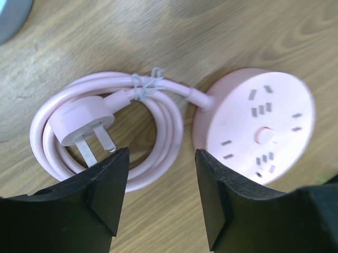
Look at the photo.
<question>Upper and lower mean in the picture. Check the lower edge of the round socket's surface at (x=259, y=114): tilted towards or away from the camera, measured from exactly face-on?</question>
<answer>away</answer>
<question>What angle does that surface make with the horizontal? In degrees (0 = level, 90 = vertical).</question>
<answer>1 deg</answer>
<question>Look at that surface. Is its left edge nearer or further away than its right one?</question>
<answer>nearer</answer>
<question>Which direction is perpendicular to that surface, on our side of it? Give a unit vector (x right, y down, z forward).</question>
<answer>(0.25, 0.32, -0.91)</answer>
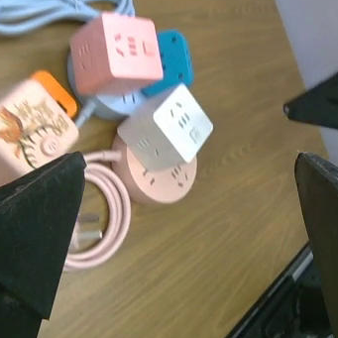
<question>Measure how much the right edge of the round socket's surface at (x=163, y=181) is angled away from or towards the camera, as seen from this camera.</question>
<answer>40 deg away</answer>
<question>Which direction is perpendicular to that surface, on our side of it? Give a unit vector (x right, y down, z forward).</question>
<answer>(0.65, -0.15, -0.74)</answer>
